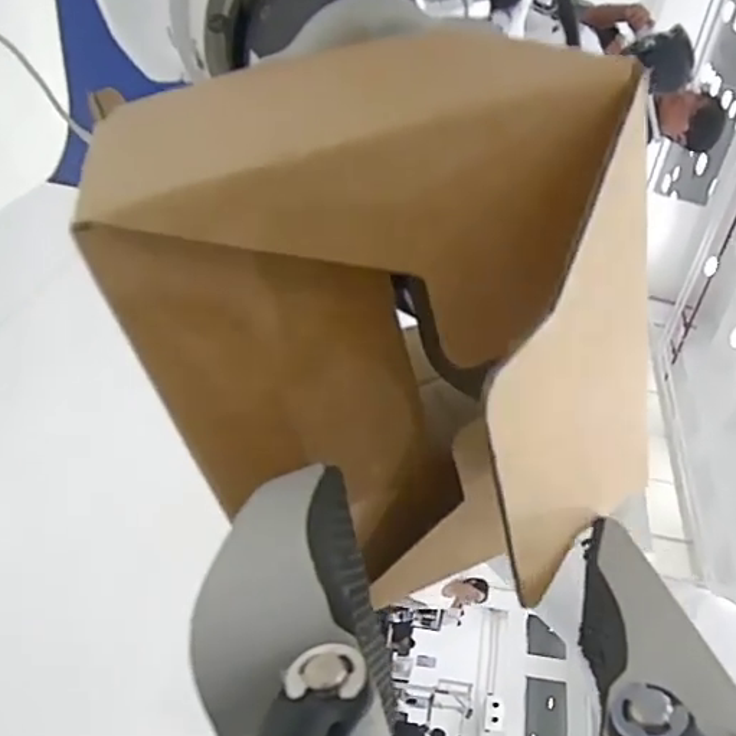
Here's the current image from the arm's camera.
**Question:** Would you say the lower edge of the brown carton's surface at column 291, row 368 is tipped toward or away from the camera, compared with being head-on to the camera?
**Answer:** Away

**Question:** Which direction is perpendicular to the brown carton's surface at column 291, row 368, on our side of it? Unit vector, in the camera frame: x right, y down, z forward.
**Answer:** x=0.19, y=0.44, z=-0.88

